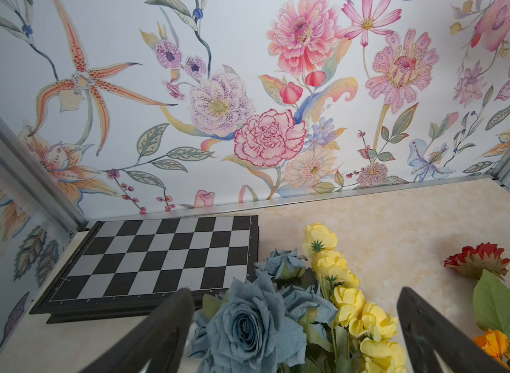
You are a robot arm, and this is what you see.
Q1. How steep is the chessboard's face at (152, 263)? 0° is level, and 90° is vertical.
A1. 1 deg.

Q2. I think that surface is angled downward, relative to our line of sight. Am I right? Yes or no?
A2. No.

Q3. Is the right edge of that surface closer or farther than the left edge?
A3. Closer.

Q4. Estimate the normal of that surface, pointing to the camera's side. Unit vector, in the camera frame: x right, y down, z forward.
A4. x=-0.07, y=-0.75, z=-0.66

